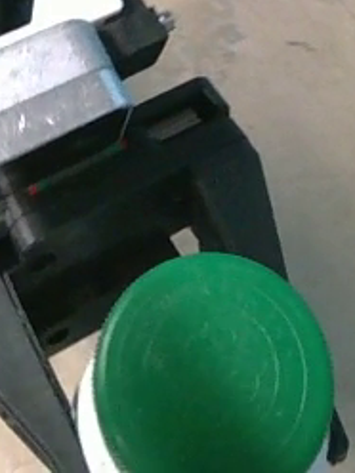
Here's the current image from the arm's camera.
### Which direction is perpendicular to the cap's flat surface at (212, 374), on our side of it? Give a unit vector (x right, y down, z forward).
[0.01, -0.28, -0.96]

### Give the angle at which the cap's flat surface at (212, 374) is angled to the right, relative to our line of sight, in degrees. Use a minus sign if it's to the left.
3

